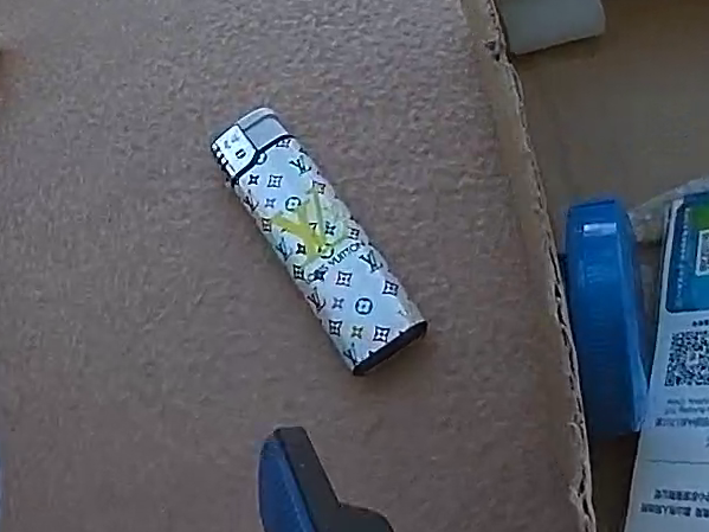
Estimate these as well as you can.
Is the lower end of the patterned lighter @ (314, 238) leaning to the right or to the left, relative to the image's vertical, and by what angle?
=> 34 degrees right
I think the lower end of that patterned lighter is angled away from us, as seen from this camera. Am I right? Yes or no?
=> no
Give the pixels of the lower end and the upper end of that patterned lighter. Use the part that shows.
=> (391, 356) and (234, 123)
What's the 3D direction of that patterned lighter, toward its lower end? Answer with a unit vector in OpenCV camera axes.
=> x=0.52, y=0.76, z=-0.38
